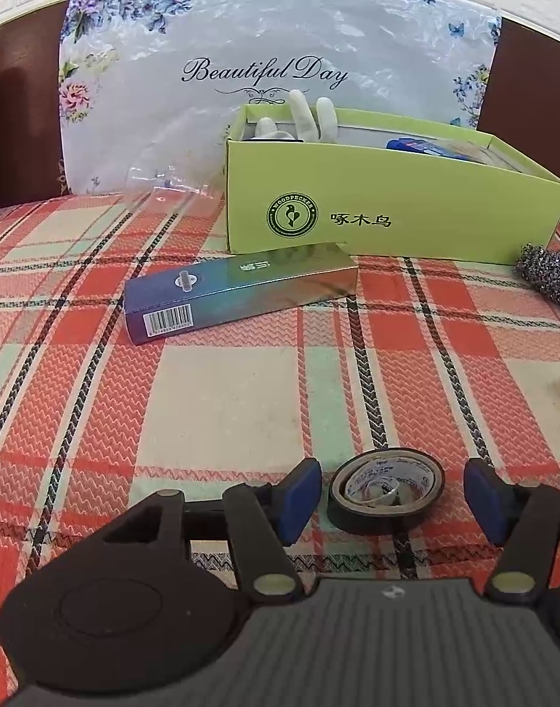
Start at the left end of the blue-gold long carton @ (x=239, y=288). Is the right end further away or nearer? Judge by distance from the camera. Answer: further away
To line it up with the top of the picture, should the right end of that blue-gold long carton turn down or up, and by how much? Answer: turn it down by 11 degrees
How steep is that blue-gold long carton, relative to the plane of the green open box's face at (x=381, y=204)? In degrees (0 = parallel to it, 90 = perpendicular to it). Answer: 15 degrees
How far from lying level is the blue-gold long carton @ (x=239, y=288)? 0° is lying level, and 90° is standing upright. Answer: 0 degrees
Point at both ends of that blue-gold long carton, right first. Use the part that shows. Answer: (x=357, y=269) and (x=124, y=313)
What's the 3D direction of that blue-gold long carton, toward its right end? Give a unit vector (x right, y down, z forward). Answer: (0.95, -0.21, 0.24)
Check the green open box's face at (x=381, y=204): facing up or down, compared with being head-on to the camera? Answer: down
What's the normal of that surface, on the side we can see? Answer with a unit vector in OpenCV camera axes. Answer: (0.06, 0.71, -0.70)
